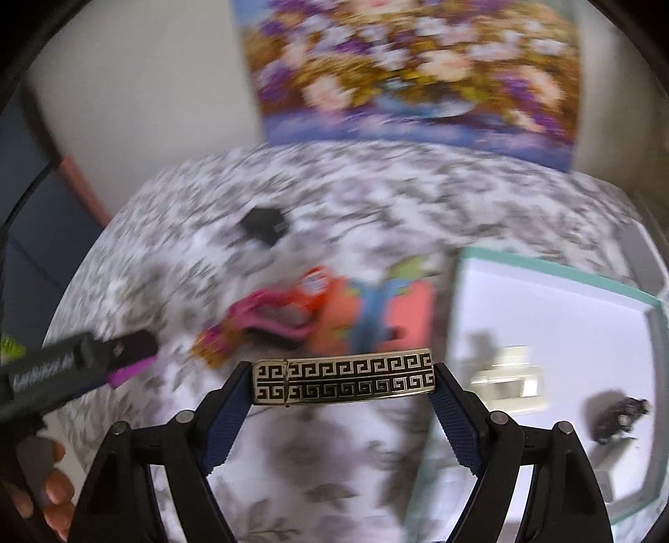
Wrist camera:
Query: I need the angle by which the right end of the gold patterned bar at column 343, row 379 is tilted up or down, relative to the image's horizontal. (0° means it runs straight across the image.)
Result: up by 7 deg
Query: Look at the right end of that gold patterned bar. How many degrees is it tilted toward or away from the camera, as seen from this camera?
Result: away by 2 deg
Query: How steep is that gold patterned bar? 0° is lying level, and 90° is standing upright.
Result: 10 deg
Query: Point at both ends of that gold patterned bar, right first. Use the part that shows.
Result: column 433, row 365 and column 252, row 386
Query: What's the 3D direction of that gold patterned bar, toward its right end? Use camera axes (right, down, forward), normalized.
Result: (0.99, -0.10, 0.04)
